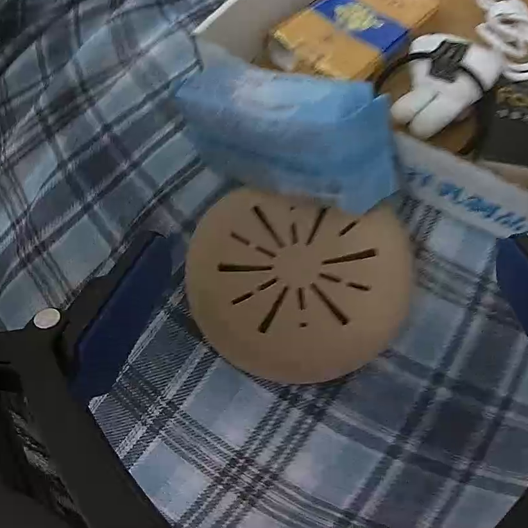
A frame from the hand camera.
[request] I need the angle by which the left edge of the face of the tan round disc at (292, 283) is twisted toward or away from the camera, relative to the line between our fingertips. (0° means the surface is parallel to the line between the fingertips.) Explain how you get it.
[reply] Normal (right, down, forward): x=-0.12, y=-0.33, z=-0.94
Line between the fingertips: x=0.99, y=0.03, z=-0.16
Result: Toward by 1°.
